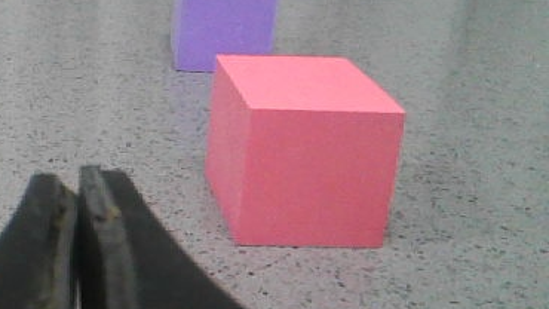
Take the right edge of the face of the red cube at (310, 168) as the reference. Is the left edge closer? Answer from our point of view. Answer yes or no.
Yes
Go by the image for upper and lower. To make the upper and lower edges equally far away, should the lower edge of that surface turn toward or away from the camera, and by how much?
Turn it 30° toward the camera
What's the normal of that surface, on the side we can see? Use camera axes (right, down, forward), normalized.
(0.24, 0.47, -0.85)
